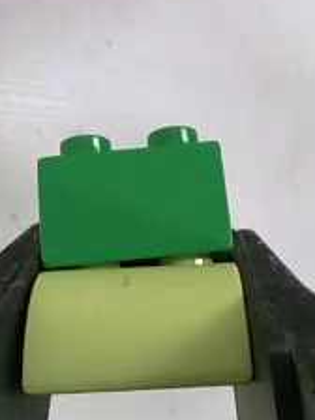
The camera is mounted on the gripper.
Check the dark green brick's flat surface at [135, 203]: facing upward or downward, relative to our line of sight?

up

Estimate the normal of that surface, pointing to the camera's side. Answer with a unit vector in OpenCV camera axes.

[0.01, -0.25, -0.97]

